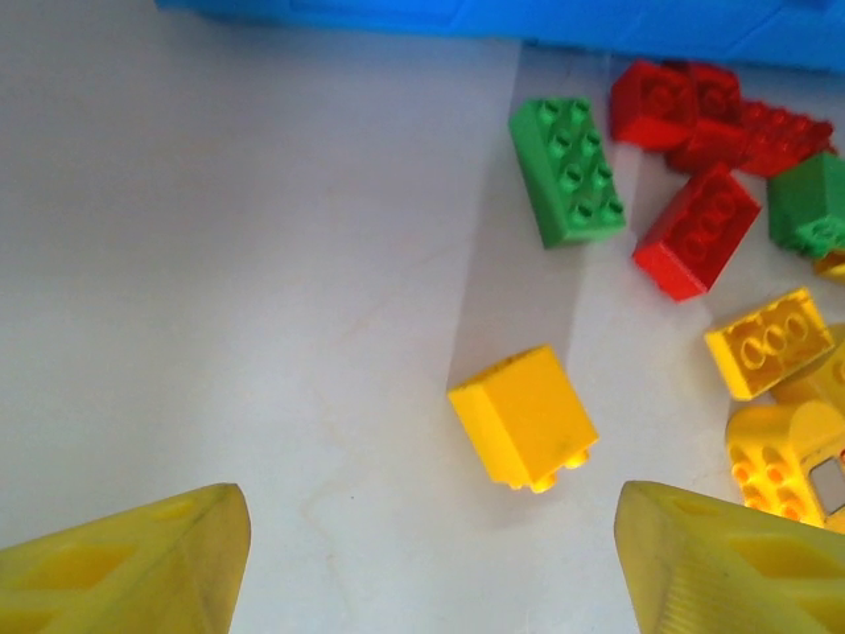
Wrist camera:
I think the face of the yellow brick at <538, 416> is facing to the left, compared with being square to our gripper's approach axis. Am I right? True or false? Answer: False.
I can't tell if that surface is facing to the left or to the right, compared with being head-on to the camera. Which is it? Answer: Right.
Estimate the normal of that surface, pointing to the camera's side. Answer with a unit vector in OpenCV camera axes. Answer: x=0.30, y=-0.24, z=-0.92
